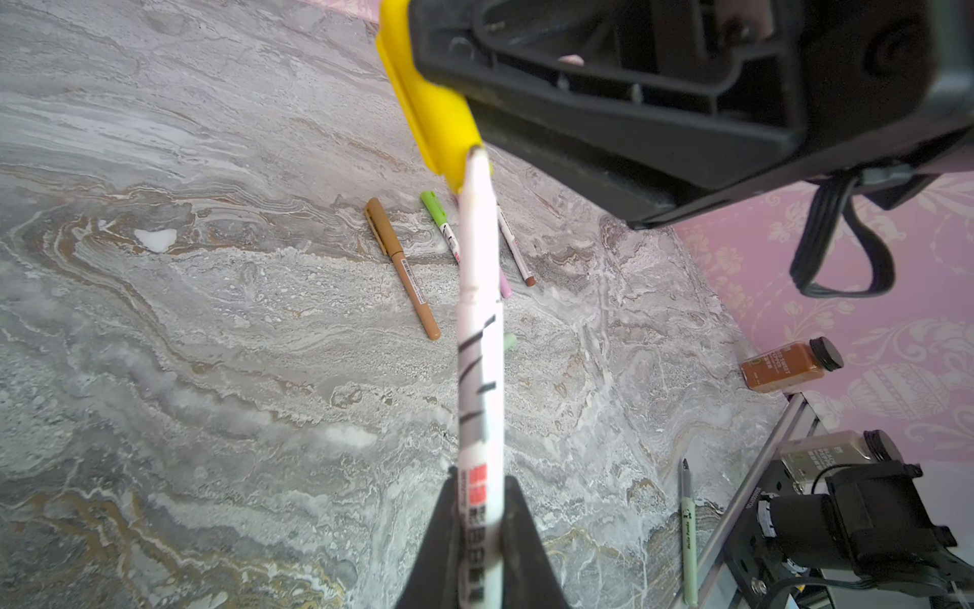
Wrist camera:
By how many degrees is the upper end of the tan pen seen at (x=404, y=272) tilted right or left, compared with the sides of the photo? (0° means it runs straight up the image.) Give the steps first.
Ends: upper (x=367, y=200); lower (x=438, y=338)
Result: 27° left
